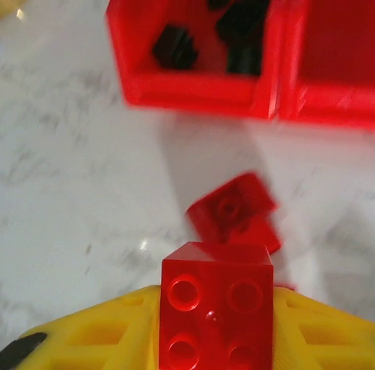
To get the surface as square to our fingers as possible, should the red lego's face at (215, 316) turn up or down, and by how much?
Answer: turn it 28 deg down
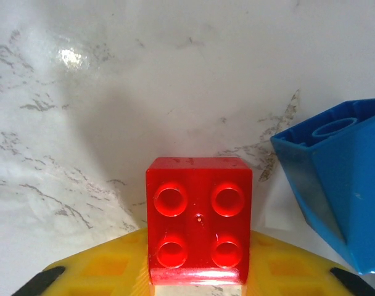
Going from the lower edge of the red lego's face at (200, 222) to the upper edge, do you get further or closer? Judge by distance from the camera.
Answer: closer
